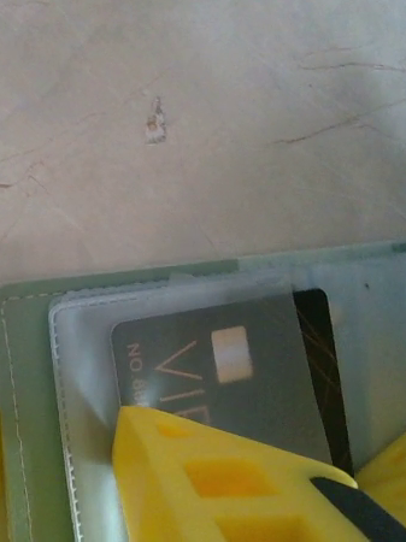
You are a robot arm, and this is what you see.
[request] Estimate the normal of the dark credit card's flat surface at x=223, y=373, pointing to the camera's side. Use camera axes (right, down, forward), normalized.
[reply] [0.47, -0.12, -0.87]
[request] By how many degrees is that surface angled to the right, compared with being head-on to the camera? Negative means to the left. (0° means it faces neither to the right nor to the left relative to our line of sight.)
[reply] 30
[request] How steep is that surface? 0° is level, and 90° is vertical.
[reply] 5 degrees.
